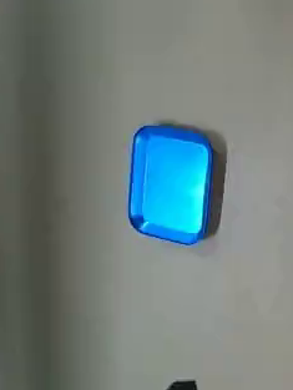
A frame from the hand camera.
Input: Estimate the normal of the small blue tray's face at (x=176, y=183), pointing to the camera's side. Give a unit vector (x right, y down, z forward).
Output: (-0.64, 0.07, -0.77)
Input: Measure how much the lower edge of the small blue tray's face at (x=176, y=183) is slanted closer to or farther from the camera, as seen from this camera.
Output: 3° farther
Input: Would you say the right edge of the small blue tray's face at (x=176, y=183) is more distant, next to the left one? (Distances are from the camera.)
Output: no
